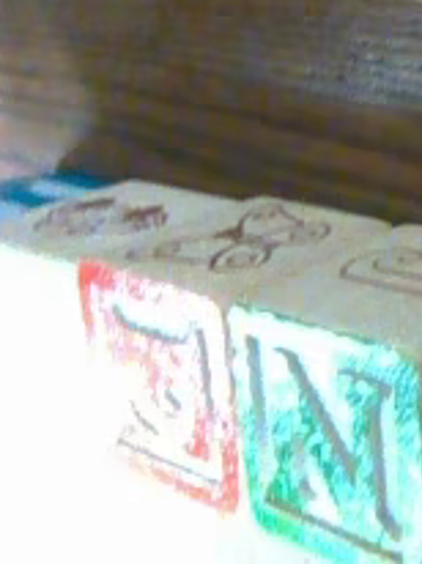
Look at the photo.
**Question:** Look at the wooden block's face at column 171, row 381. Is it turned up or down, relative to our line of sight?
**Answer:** down

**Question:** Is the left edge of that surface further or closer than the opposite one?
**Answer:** further

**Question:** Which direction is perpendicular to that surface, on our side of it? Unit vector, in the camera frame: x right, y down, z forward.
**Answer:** x=-0.78, y=0.31, z=-0.55

